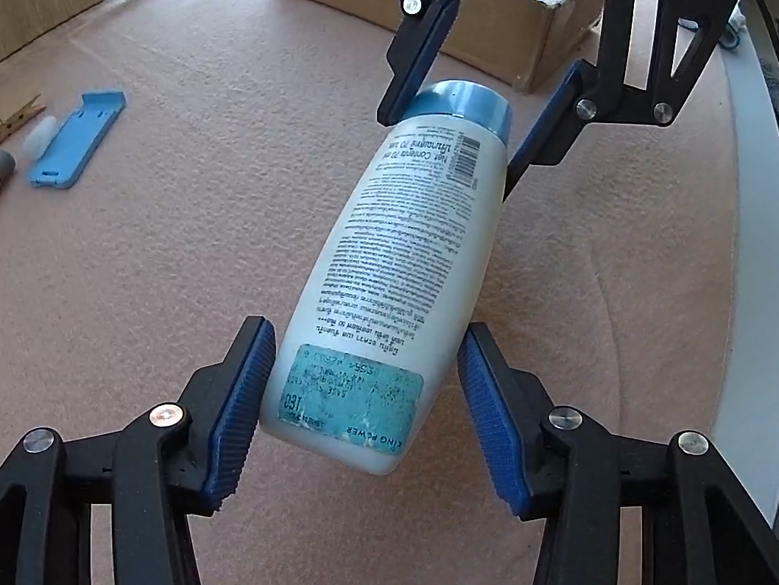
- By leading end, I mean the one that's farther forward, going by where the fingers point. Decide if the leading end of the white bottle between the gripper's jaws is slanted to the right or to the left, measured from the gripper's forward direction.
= Right.
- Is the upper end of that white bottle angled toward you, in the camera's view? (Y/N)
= N
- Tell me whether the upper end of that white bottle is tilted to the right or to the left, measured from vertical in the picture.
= Right.
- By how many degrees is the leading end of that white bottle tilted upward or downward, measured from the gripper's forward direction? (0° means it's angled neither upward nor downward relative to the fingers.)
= Up by 38°.
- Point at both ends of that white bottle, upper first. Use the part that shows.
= x=475, y=83 and x=320, y=456
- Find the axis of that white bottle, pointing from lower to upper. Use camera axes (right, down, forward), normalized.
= x=0.35, y=-0.83, z=0.44
